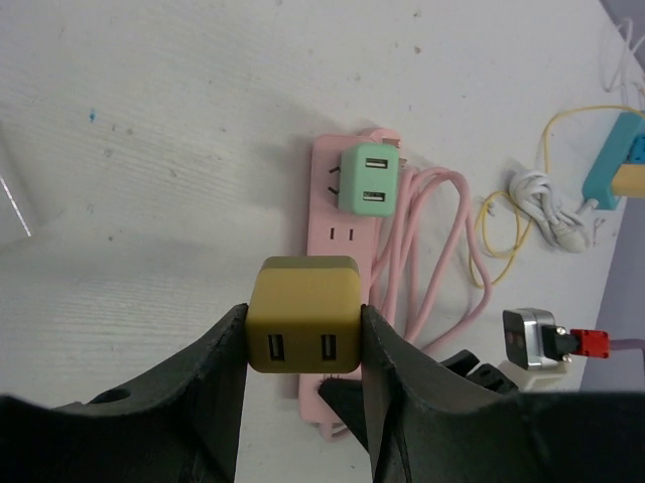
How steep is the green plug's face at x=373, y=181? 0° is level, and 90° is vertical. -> 23°
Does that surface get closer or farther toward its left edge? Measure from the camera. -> closer
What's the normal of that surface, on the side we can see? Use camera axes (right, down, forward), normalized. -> (0.20, 0.23, -0.95)
